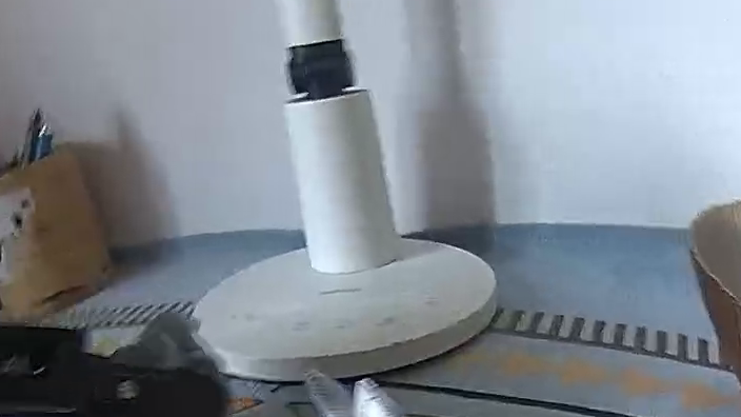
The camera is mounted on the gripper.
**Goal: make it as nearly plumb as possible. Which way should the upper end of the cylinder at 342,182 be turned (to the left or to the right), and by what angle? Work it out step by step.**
Ends: upper 326,95; lower 357,271
Axis, lower to upper (right, down, forward): [-0.13, -0.96, -0.25]
Up: [-0.13, -0.96, -0.26]
Result: 0°

